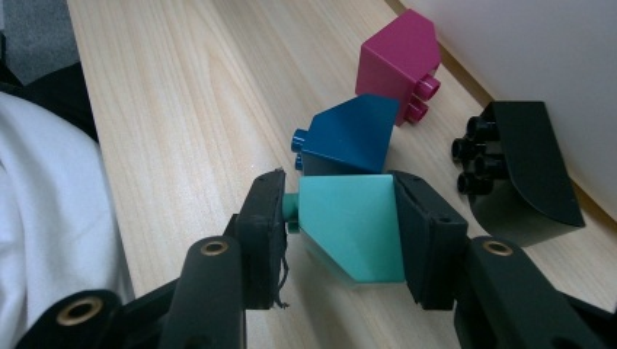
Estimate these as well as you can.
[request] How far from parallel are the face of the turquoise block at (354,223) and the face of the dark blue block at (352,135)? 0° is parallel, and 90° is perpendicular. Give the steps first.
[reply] Normal (right, down, forward): [0.06, -0.36, -0.93]
Other normal: [-0.04, -0.42, -0.91]
Result: 7°
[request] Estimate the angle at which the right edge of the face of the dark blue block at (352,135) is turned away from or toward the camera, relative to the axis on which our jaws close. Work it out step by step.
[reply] Normal (right, down, forward): [-0.04, -0.42, -0.91]
Line between the fingertips: [1.00, 0.01, 0.01]
Result: toward by 3°
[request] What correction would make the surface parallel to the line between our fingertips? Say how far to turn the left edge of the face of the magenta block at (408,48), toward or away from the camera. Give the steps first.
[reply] Normal (right, down, forward): [-0.04, -0.41, -0.91]
Line between the fingertips: [1.00, 0.01, 0.01]
Result: turn it toward the camera by 3°
